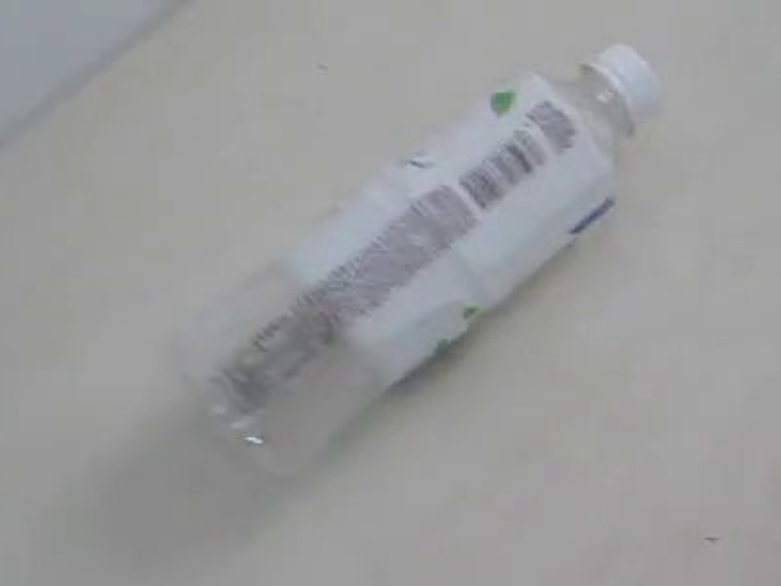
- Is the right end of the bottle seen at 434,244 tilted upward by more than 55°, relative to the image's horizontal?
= no
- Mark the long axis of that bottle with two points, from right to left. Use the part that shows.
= 650,68 and 214,420
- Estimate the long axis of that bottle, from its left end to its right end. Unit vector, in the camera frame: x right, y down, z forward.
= (0.77, -0.64, 0.05)
